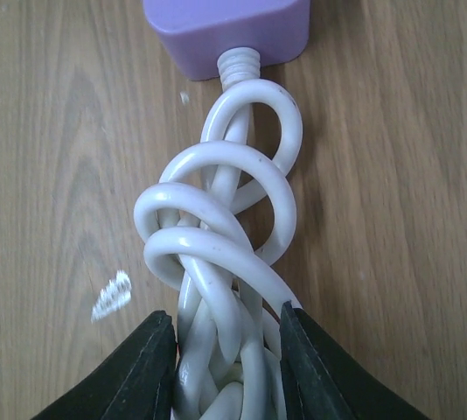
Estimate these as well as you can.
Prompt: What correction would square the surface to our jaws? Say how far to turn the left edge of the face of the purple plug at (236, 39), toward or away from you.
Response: Turn it 6 degrees away from me

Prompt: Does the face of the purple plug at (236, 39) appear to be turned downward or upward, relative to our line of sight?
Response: Downward

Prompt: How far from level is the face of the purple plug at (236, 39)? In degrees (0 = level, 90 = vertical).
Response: 87 degrees

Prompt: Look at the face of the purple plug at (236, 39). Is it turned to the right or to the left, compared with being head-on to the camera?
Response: To the right

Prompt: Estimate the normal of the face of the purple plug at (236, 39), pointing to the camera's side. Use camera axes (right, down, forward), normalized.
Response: (0.12, 0.99, -0.11)

